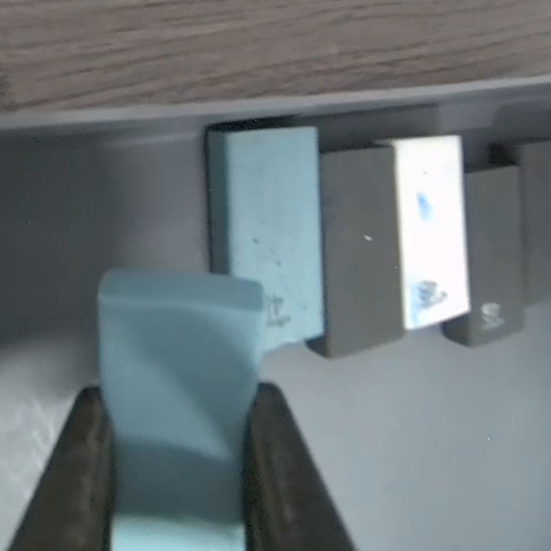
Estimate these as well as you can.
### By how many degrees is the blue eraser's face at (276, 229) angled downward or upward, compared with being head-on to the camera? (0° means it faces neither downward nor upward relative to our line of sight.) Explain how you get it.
Normal (right, down, forward): [0.60, 0.24, -0.77]
Result: 13° downward

